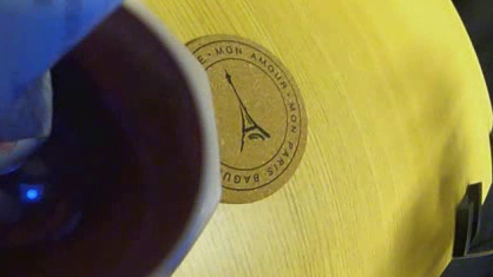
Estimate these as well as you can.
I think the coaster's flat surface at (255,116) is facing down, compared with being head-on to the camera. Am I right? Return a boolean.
false

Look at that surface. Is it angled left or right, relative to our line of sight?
right

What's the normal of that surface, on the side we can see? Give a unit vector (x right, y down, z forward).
x=0.62, y=-0.13, z=-0.78

